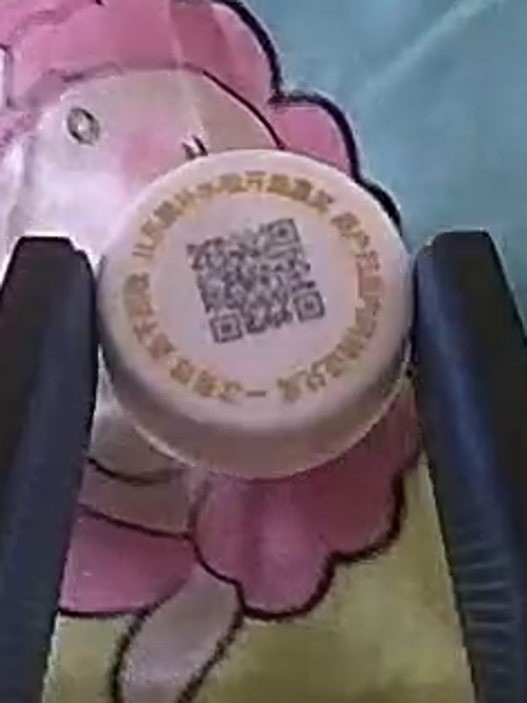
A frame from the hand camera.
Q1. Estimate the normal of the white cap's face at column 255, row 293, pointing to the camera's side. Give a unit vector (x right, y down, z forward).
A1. [-0.04, -0.32, -0.95]

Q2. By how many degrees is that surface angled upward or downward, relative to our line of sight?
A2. up by 21 degrees

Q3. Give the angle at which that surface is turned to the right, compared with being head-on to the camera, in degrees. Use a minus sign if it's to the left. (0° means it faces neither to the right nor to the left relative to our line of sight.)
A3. -3

